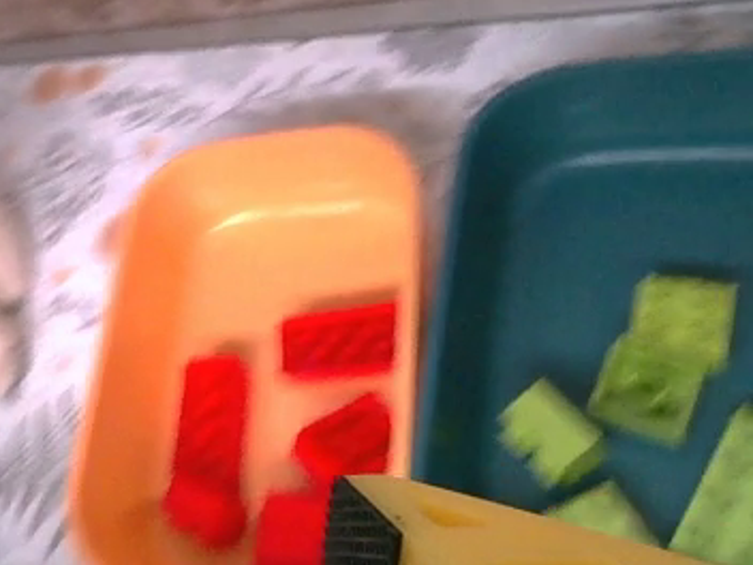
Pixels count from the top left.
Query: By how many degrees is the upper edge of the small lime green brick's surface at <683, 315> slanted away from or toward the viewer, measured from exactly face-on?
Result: 23 deg away from the viewer
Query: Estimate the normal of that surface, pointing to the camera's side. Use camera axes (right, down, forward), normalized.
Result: (-0.28, -0.42, -0.87)
